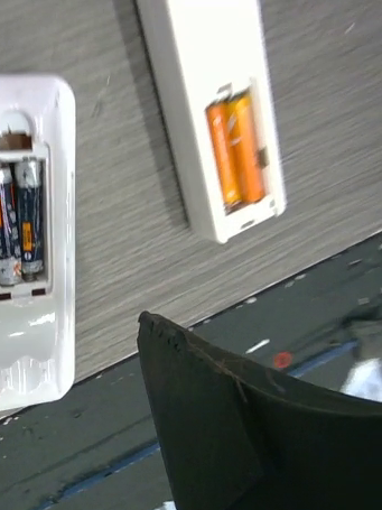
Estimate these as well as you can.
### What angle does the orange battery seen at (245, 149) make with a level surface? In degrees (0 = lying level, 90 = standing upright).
0 degrees

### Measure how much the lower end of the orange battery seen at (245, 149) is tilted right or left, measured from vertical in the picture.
9 degrees right

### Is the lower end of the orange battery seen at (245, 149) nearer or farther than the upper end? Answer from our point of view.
farther

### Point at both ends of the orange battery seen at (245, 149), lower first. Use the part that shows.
(253, 202) and (237, 93)

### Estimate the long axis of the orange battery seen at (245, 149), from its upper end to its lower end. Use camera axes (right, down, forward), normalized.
[0.18, 0.87, 0.45]

